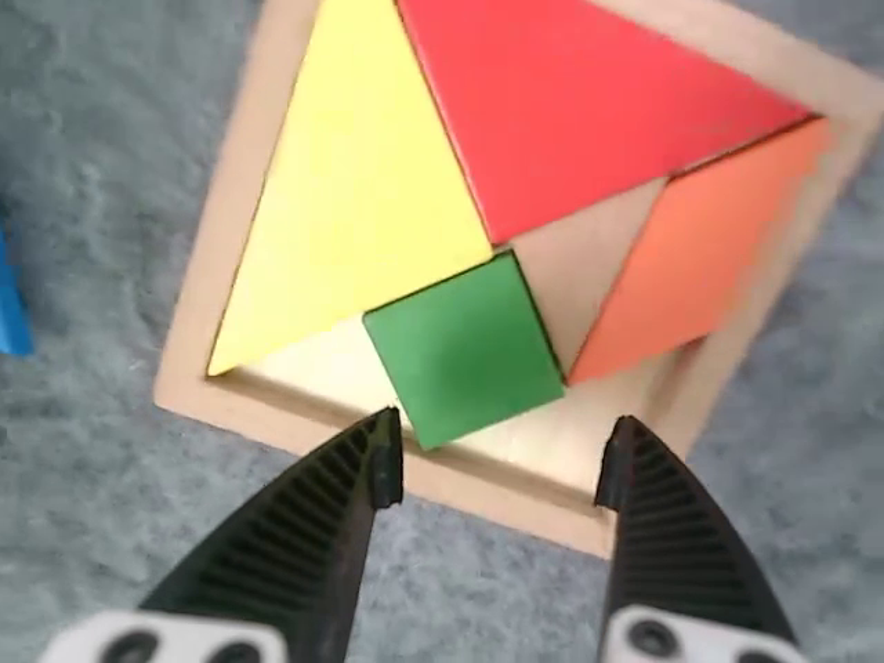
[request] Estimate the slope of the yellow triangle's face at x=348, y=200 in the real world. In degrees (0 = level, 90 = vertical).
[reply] 1°.
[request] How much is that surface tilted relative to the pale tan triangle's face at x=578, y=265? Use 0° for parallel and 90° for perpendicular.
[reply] 1°.
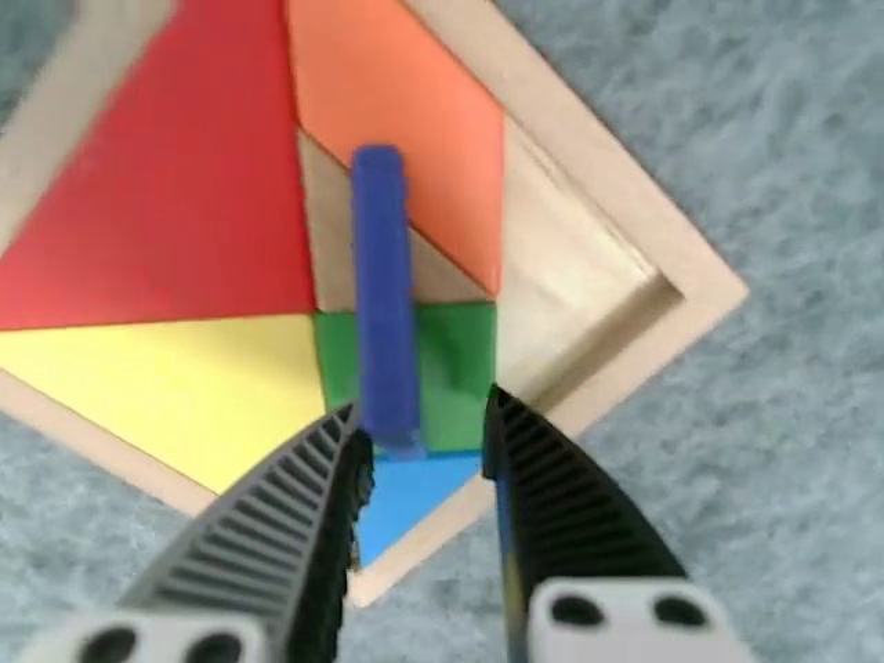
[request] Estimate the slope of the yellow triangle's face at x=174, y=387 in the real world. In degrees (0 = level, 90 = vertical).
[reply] 1°.
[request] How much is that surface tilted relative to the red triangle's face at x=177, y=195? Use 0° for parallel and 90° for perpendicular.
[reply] 1°.
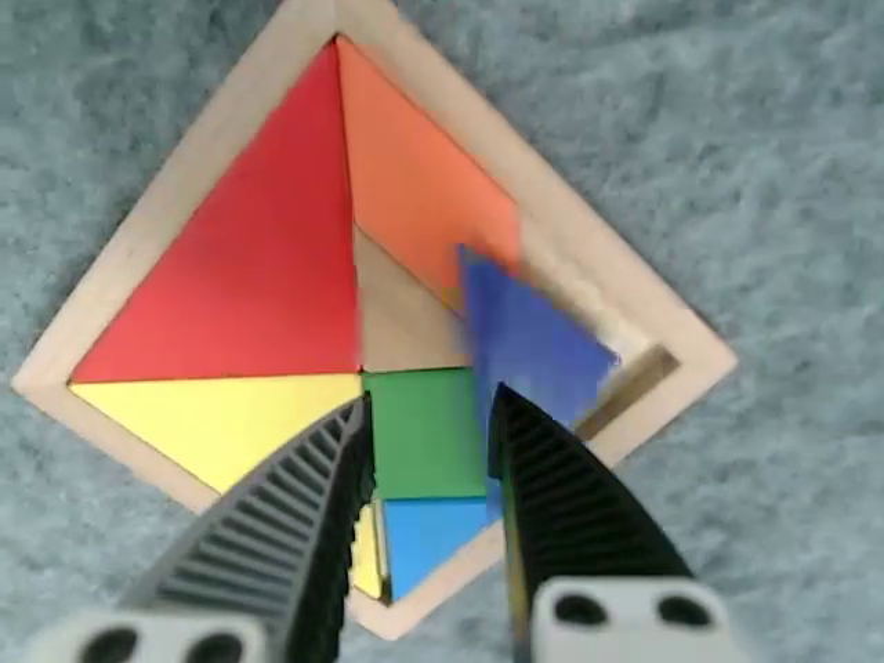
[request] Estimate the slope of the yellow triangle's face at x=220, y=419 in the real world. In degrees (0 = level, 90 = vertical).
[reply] 1°.
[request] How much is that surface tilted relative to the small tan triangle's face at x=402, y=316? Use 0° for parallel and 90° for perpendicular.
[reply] 1°.
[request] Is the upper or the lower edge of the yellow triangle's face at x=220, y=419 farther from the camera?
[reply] The lower edge.
